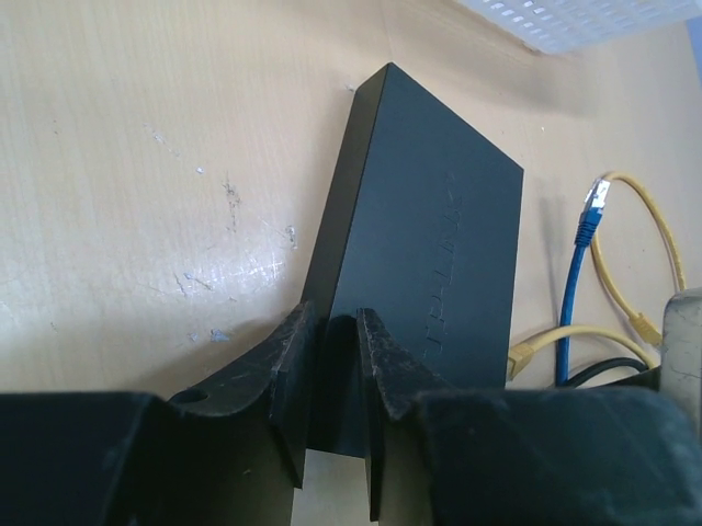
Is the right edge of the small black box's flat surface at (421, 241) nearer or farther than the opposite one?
Farther
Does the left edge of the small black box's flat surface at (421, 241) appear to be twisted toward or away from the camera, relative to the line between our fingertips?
Toward
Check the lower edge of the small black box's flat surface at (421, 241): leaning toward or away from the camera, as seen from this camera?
Toward
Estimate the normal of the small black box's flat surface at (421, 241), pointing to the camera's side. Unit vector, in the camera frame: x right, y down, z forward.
[0.57, -0.15, -0.81]
